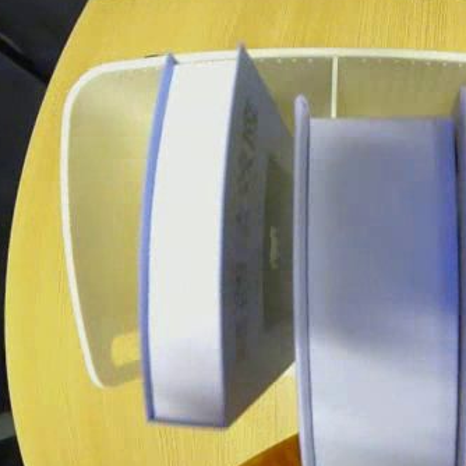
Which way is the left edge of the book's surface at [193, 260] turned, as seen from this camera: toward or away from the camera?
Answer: Away.
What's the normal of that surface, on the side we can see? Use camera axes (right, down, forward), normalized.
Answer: (-0.25, -0.15, -0.96)
